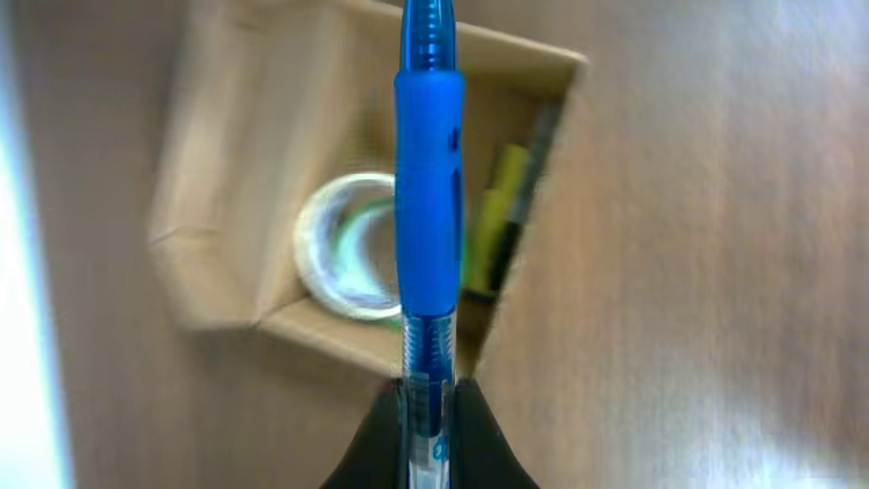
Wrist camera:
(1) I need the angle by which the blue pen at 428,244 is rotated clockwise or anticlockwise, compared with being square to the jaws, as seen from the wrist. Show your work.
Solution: Ends: upper 427,0; lower 430,488
Axis, lower to upper (right, down, forward): x=0.00, y=-0.93, z=-0.36
Fingers: x=0.01, y=-0.44, z=0.90
Result: 1 degree anticlockwise
